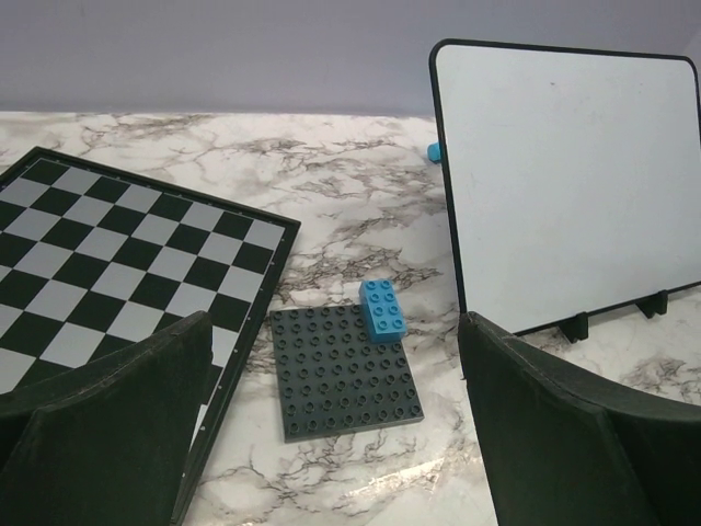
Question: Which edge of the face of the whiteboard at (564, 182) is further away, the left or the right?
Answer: right

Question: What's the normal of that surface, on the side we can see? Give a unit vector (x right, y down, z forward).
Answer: [0.38, 0.00, -0.92]

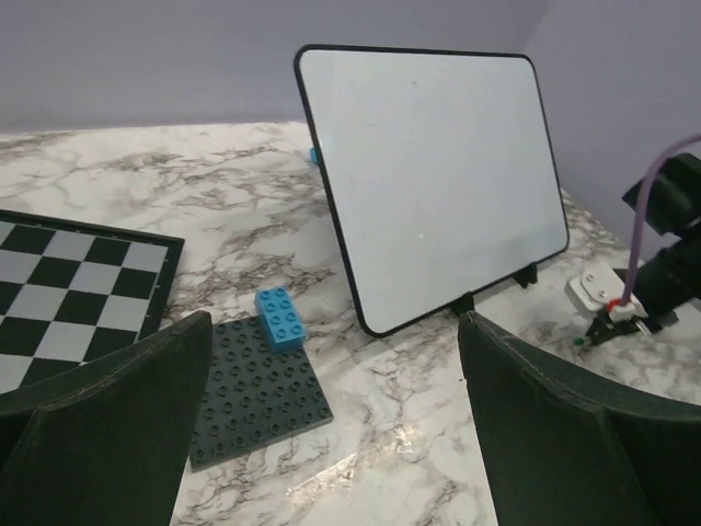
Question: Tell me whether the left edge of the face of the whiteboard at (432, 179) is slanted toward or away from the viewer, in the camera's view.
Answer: toward

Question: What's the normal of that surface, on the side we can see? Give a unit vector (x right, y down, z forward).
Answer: [0.56, -0.07, -0.82]

